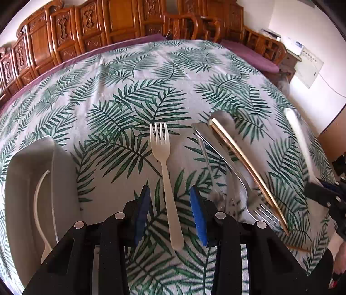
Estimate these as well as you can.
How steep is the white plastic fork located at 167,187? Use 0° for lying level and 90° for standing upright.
3 degrees
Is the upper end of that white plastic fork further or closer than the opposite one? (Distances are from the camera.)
Further
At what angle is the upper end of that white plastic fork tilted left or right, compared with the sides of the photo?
9 degrees left
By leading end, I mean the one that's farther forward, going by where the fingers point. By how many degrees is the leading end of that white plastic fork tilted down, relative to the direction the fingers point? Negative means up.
-44
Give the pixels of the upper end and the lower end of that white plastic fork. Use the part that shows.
157,122 and 178,250
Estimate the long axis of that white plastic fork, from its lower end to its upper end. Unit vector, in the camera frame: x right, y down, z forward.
[-0.17, -0.82, 0.54]
